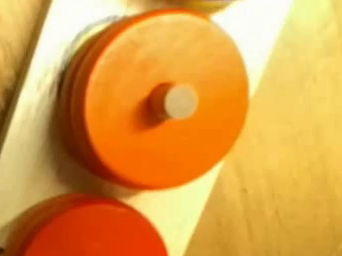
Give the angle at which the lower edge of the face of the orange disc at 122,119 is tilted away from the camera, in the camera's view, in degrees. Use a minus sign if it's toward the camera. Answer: 1
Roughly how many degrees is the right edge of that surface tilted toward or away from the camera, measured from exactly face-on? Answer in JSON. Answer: {"direction": "away", "degrees": 15}
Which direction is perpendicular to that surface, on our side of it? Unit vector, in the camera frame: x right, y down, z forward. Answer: (0.31, 0.03, -0.95)
